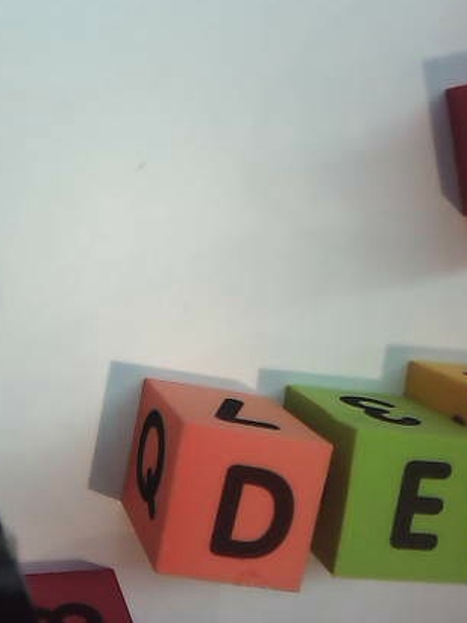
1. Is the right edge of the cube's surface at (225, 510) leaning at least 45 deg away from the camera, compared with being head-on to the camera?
Nope.
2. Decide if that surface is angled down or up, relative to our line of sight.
Down.
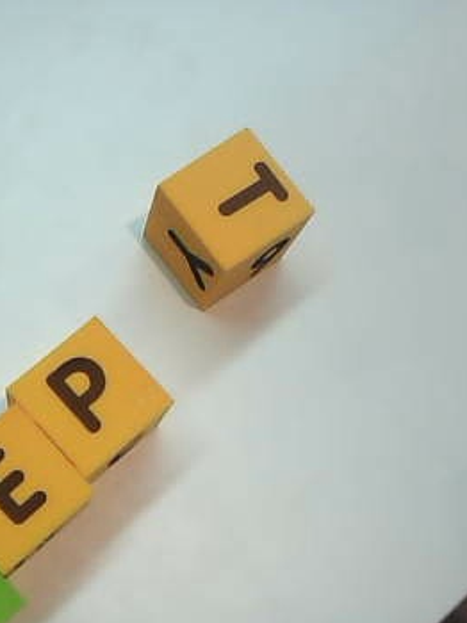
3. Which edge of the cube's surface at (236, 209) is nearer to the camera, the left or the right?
The left edge.
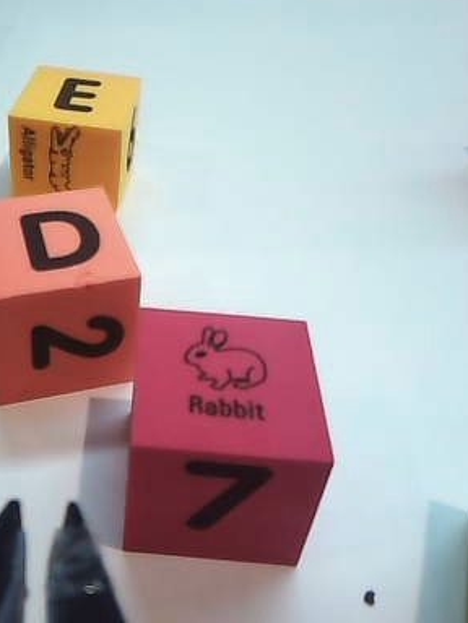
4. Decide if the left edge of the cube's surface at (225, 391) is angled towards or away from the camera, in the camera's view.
Towards the camera.
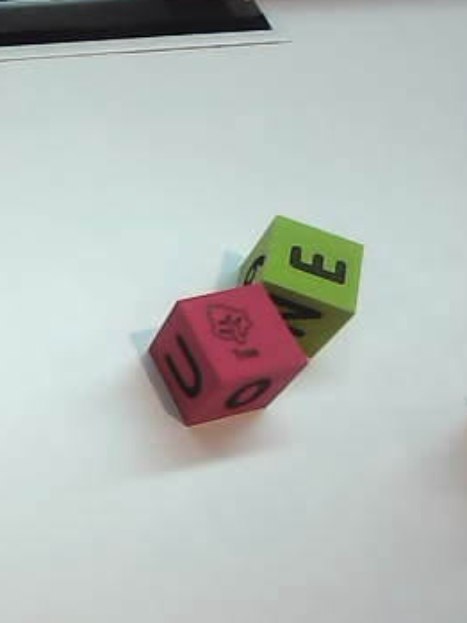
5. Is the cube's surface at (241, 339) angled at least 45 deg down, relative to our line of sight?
Nope.
